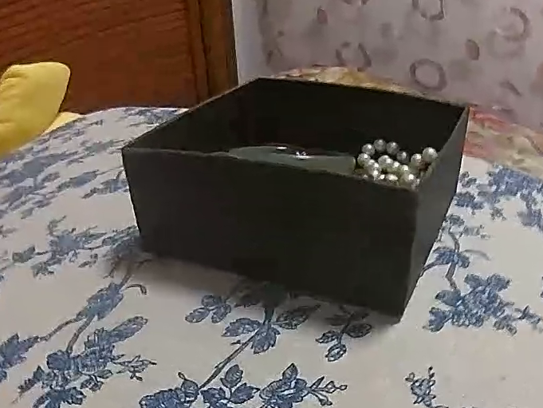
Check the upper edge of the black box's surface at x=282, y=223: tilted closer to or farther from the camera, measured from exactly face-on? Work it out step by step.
Normal (right, down, forward): (-0.45, 0.46, -0.77)
Result: closer to the camera
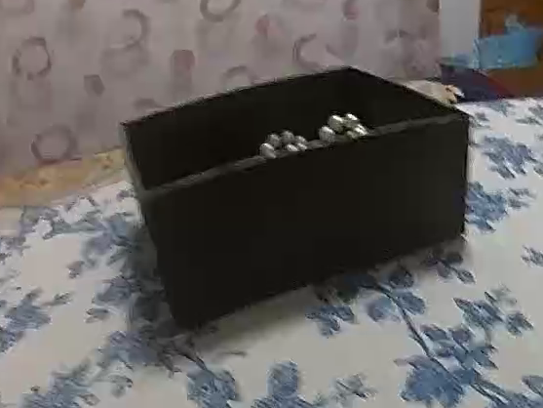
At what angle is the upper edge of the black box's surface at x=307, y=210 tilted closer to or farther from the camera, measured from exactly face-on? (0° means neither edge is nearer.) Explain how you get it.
Normal (right, down, forward): (0.30, 0.36, -0.88)
Result: closer to the camera by 23°
